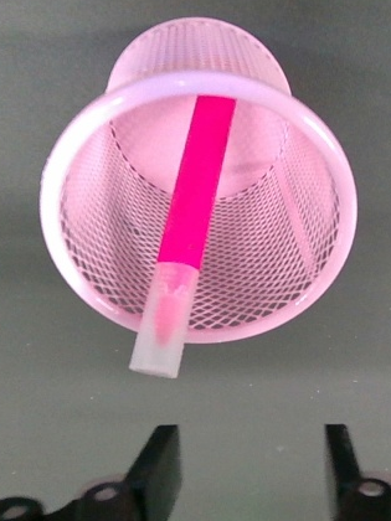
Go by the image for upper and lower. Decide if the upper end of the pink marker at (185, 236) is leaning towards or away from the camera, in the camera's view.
Away.

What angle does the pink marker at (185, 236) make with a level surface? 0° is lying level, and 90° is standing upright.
51°.

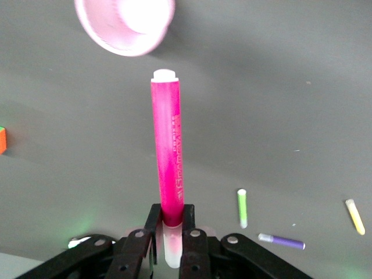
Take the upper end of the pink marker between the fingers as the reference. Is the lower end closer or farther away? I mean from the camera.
Farther away.

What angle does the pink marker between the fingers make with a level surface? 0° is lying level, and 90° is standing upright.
13°.

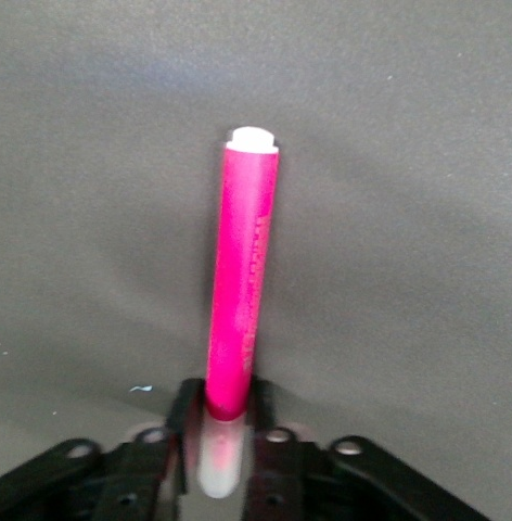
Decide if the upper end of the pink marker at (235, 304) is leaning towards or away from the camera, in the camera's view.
Towards.

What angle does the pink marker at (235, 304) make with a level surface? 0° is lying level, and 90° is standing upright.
1°.

